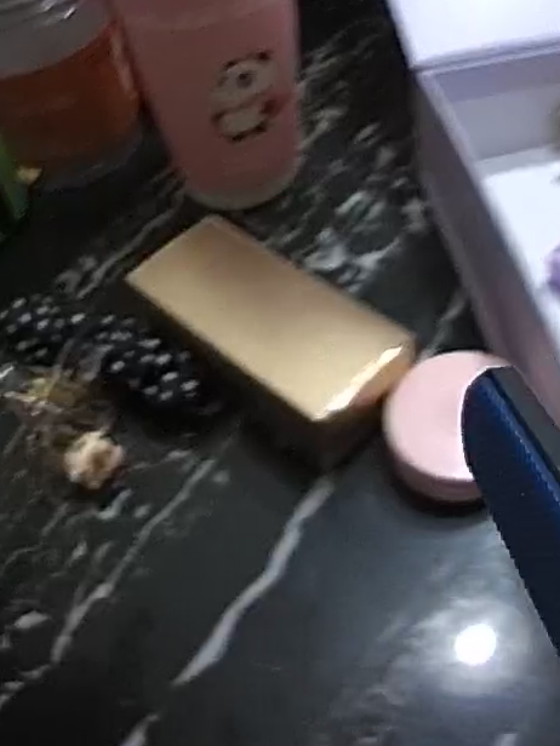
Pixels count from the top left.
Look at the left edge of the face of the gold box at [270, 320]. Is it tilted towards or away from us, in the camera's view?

Away.

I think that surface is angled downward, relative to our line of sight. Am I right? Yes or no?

No.

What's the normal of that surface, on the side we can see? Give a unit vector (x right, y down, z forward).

[-0.13, -0.56, -0.82]

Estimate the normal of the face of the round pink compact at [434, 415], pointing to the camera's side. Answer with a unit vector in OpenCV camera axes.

[-0.12, -0.56, -0.82]

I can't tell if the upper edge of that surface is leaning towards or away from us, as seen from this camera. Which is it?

Away.

